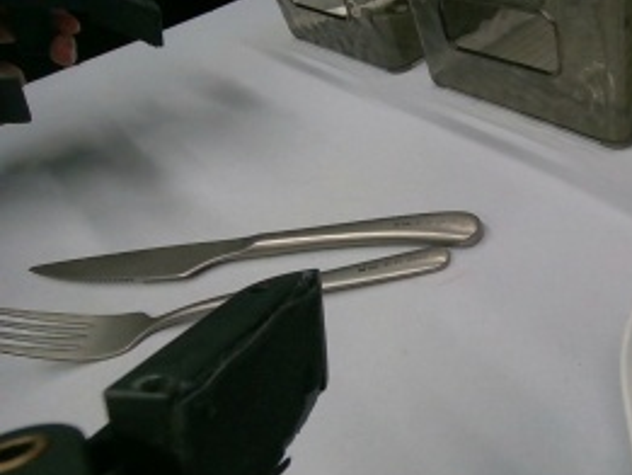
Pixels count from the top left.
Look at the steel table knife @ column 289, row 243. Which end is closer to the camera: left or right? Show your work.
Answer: Ends: left column 33, row 277; right column 480, row 219
Axis, right to left (right, down, forward): [-0.88, 0.12, 0.46]
Result: Right.
